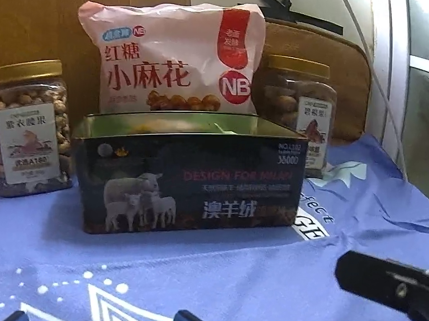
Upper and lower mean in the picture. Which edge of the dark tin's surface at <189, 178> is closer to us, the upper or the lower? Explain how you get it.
Normal (right, down, forward): [0.29, 0.28, -0.91]
Result: the upper edge
